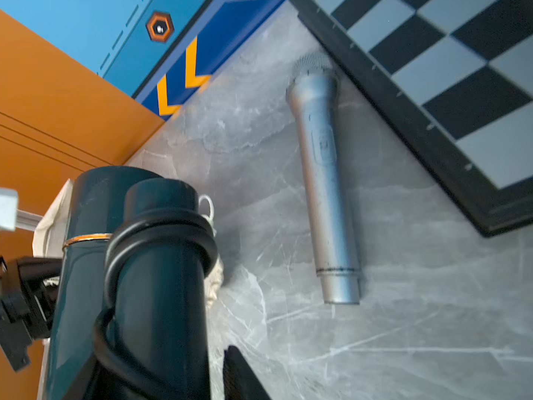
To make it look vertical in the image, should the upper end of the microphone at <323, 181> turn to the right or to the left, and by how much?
Turn it to the right by 8 deg
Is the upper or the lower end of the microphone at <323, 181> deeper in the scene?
The upper end
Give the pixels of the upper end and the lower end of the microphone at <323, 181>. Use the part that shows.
<305, 54> and <341, 304>
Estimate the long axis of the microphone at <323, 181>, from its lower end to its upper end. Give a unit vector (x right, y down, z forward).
(-0.08, -0.94, 0.33)
